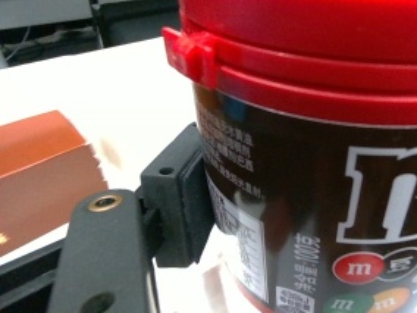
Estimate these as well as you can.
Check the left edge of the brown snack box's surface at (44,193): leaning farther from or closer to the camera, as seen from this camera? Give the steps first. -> Normal (right, down, forward): x=0.56, y=0.51, z=-0.65
Result: Closer.
